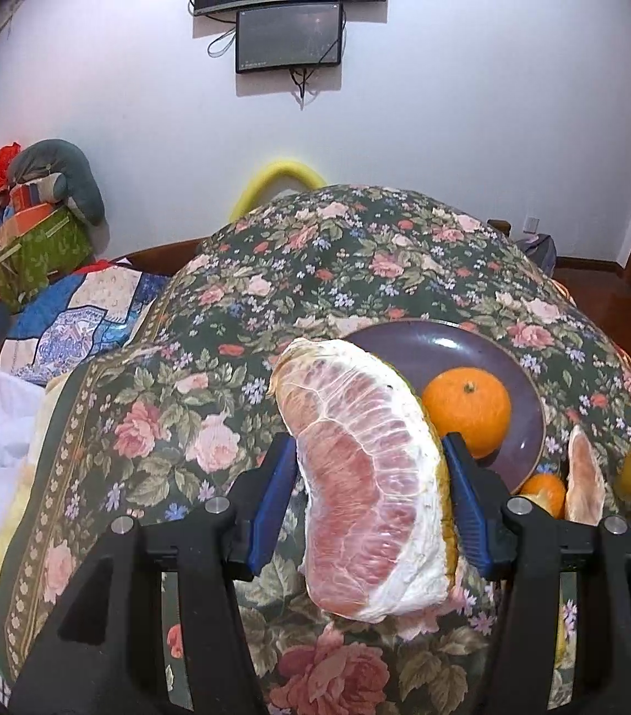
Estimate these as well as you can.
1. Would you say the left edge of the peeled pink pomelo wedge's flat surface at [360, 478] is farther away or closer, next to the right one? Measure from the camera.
Farther away
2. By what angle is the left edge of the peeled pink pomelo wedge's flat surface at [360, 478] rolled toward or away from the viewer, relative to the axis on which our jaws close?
Away by 22°
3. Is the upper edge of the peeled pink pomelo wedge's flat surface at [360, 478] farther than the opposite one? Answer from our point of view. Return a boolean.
True
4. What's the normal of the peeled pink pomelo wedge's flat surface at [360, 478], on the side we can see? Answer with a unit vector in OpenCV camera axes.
[-0.49, -0.52, -0.70]
